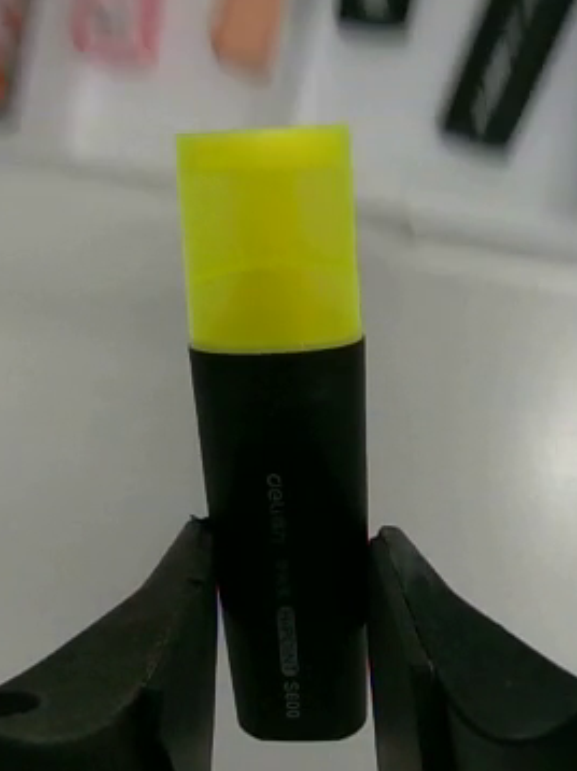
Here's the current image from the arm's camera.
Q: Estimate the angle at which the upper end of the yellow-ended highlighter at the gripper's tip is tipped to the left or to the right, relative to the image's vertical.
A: 3° to the left
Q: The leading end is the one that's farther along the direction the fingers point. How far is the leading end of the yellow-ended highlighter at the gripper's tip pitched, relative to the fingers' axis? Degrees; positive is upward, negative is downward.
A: 56
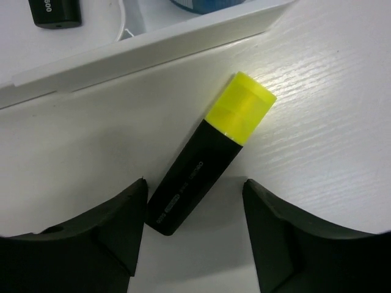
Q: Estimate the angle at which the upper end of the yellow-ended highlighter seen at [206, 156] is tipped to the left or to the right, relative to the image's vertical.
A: 36° to the right
